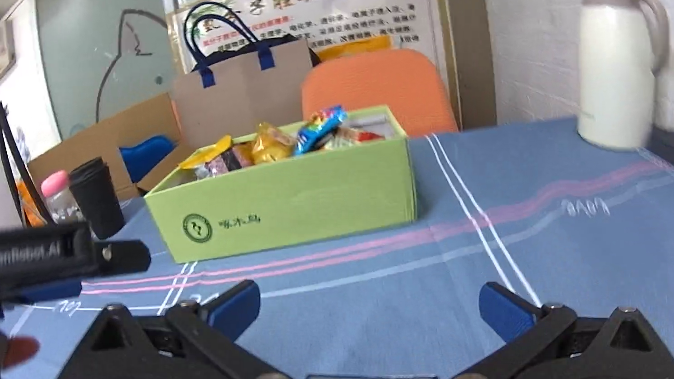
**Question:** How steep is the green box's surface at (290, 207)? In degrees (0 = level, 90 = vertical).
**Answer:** 89°

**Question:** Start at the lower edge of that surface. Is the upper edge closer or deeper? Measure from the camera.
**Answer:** Closer

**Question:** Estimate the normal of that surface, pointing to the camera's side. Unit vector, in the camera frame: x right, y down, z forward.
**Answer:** [-0.03, 0.41, -0.91]

